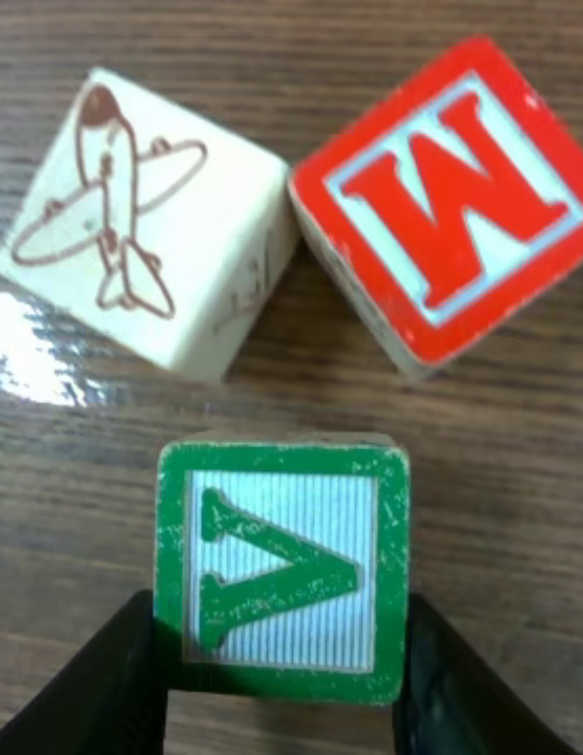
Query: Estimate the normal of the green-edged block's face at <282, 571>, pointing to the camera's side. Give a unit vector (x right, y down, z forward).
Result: [-0.12, -0.06, -0.99]
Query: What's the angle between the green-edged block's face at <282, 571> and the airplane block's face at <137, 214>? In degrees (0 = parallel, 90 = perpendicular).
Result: 1°
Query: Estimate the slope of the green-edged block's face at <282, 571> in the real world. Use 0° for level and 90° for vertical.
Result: 1°
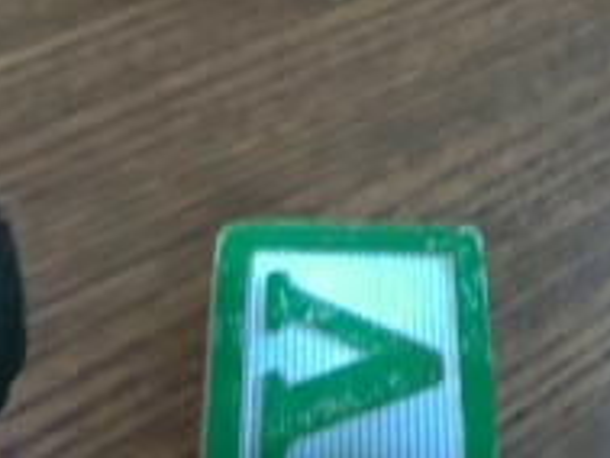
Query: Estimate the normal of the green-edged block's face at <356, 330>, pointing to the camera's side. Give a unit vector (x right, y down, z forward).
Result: [0.06, -0.26, -0.96]
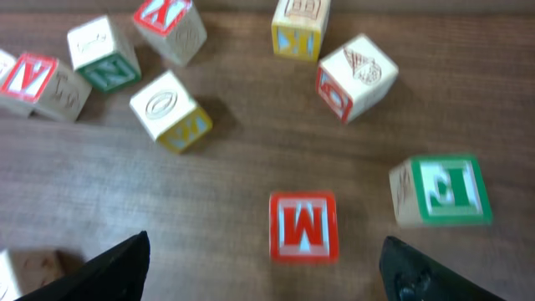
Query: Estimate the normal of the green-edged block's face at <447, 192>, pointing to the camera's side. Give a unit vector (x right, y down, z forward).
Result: [-0.11, -0.29, -0.95]
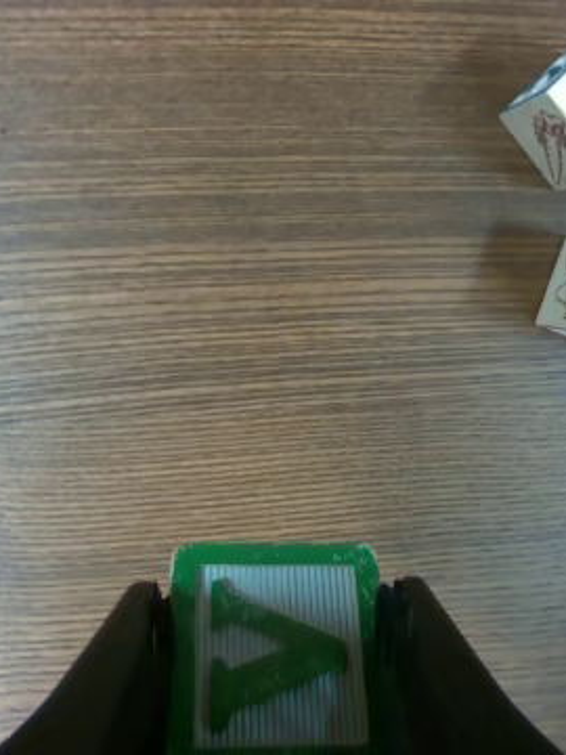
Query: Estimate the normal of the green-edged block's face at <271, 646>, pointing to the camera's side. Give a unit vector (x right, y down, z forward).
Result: [0.08, -0.34, -0.94]
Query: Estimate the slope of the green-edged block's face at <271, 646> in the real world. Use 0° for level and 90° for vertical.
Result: 28°
